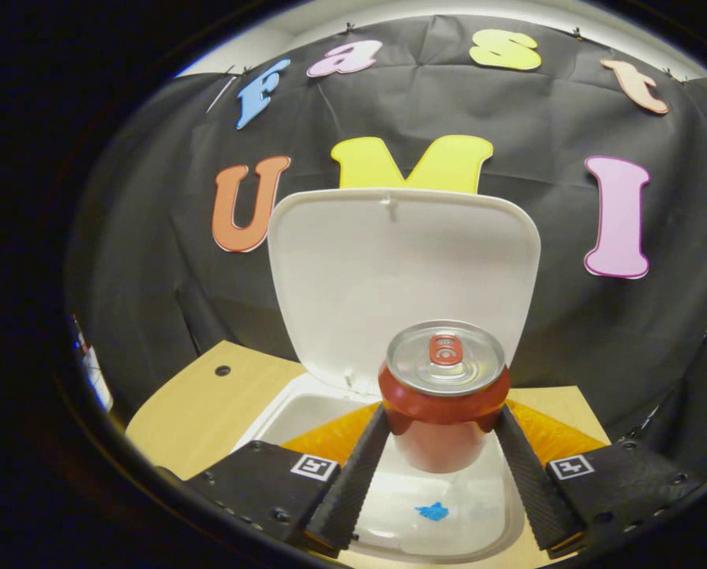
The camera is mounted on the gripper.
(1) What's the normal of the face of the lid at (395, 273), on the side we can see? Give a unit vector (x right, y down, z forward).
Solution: (-0.35, 0.42, -0.84)
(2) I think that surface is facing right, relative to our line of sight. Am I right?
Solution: No
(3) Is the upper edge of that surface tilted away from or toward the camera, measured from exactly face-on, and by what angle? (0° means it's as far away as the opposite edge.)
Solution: Toward by 22 degrees
